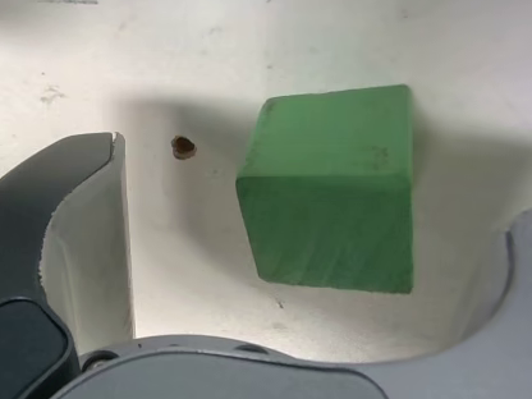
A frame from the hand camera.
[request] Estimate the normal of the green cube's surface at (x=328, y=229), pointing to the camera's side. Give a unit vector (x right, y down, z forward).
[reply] (-0.20, 0.62, -0.76)
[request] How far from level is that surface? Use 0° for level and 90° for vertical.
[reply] 2 degrees
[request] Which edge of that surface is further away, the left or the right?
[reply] The left edge
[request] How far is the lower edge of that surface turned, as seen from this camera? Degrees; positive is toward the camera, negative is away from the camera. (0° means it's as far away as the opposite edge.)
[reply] -41
